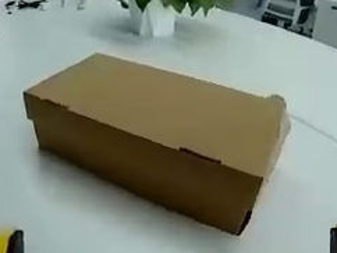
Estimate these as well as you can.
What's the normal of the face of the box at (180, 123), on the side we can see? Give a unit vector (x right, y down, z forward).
x=0.05, y=-0.82, z=-0.57
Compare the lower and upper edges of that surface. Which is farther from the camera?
The upper edge
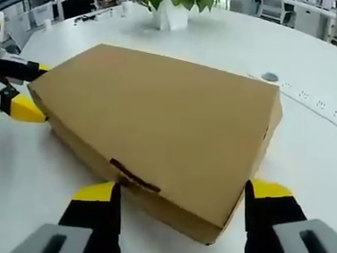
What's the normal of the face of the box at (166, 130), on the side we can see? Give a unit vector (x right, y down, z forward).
x=-0.09, y=-0.71, z=-0.70
